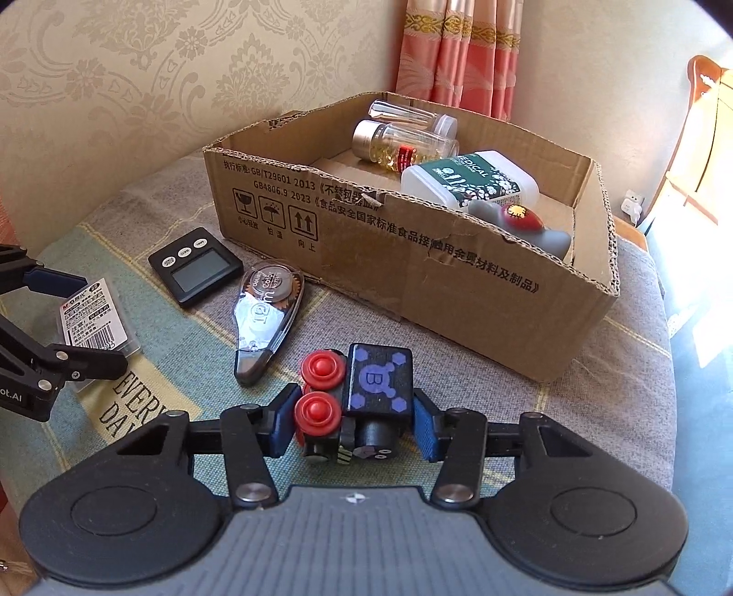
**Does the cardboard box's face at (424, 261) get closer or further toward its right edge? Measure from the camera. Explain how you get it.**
Normal (right, down, forward): (-0.50, 0.60, -0.63)
Result: Closer

